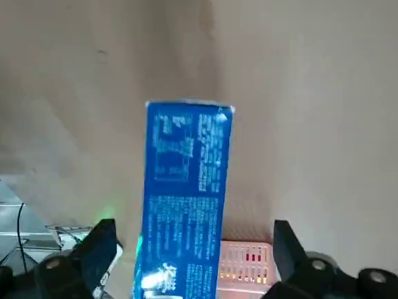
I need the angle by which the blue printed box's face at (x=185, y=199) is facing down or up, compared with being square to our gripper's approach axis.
down by 4 degrees
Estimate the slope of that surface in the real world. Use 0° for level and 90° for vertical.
29 degrees
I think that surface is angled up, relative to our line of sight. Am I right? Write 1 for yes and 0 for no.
0
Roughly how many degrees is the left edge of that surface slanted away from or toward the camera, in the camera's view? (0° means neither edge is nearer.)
away from the camera by 7 degrees
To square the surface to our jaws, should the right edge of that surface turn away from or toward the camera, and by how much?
turn it away from the camera by 1 degree
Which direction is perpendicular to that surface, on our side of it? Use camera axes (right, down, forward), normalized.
[-0.07, 0.24, -0.97]
